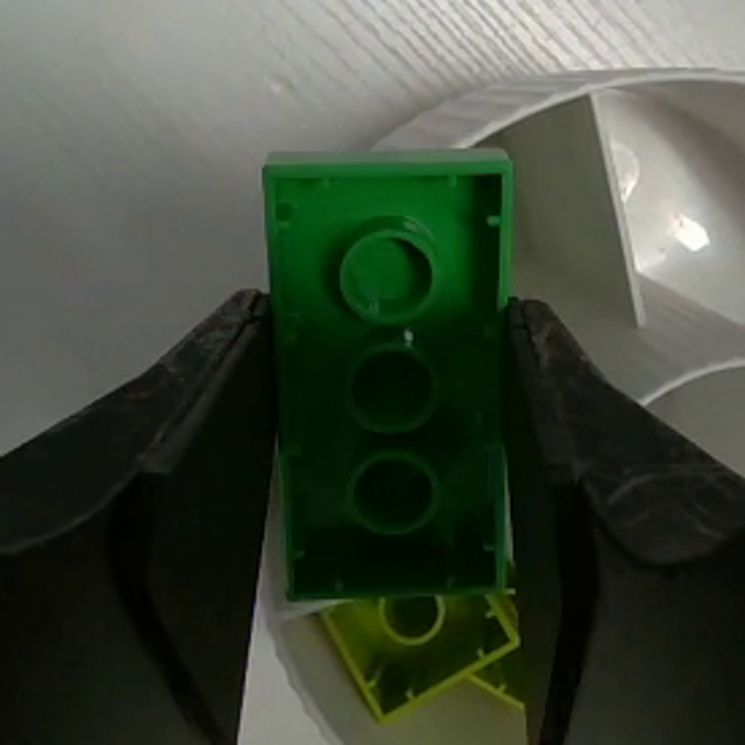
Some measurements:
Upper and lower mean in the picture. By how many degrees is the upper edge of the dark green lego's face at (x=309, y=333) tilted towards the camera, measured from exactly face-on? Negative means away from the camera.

19

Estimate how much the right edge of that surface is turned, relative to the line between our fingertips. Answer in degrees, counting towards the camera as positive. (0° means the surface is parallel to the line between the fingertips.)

-5

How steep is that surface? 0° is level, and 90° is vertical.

8°.

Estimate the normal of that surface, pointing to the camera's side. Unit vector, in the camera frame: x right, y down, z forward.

x=0.03, y=0.35, z=-0.94

